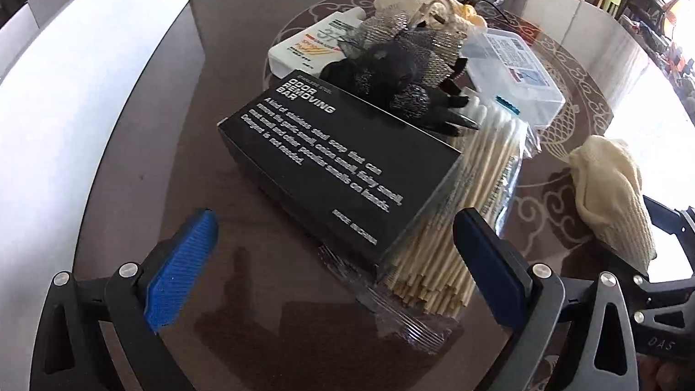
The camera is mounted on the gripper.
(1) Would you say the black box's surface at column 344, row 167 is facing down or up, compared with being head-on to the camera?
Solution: up
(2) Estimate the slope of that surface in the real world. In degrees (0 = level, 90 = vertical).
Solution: 5°
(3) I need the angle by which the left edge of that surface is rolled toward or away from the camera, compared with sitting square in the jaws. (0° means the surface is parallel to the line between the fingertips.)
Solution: away by 5°
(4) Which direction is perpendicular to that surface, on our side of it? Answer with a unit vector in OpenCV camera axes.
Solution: (-0.02, -0.45, -0.89)
